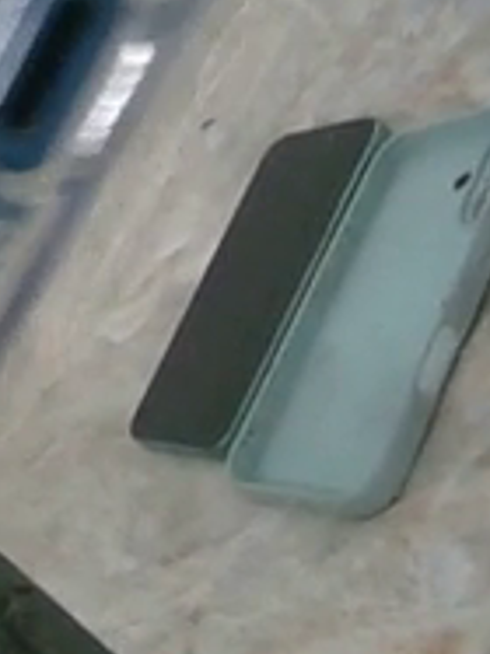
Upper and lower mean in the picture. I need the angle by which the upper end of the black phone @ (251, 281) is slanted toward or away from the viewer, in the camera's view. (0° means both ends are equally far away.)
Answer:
Away by 19 degrees
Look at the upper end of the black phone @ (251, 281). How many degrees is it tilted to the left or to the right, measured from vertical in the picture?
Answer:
Right by 27 degrees
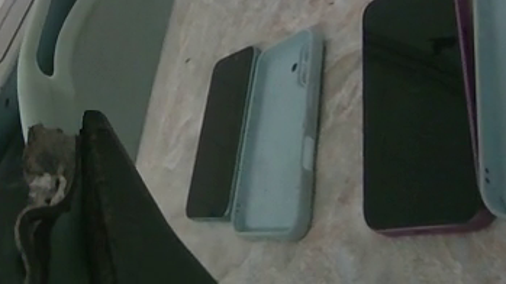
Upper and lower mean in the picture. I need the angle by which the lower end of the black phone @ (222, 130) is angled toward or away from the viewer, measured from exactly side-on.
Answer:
Toward by 18 degrees
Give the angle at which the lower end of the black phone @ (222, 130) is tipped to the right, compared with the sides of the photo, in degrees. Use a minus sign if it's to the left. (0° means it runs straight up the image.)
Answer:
-10
